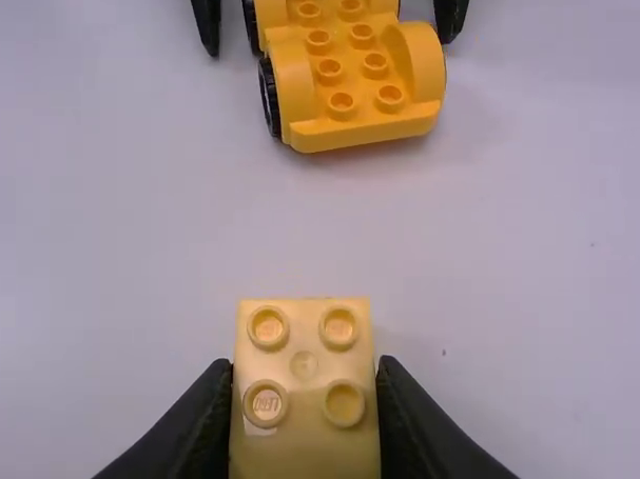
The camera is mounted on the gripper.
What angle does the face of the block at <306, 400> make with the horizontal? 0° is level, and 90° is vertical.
1°
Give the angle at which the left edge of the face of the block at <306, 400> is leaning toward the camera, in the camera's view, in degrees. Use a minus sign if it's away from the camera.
2
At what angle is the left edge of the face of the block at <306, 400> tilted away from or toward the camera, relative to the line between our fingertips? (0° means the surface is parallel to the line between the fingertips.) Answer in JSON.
{"direction": "toward", "degrees": 2}
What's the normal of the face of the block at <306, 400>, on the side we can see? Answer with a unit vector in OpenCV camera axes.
x=0.06, y=-0.45, z=-0.89
